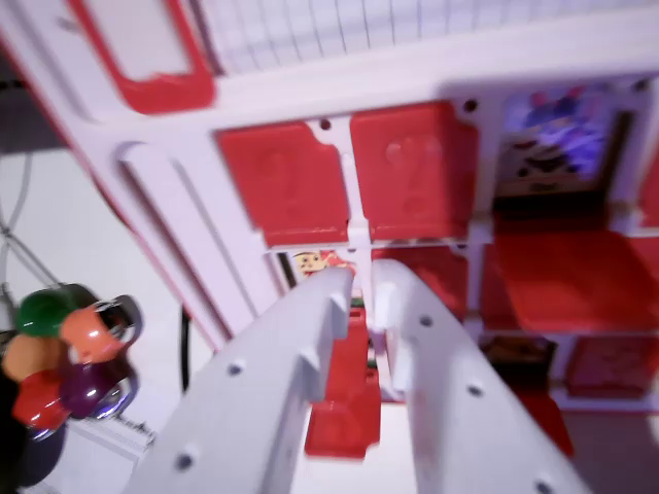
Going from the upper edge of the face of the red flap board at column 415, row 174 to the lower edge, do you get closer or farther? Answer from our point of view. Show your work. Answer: Normal (right, down, forward): x=-0.15, y=0.66, z=-0.73
Result: farther
